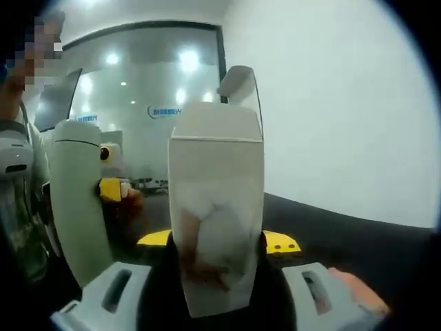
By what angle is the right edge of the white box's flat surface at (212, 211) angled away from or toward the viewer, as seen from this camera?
Away by 6°.
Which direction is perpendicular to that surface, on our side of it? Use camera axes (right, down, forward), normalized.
(0.15, -0.07, -0.99)
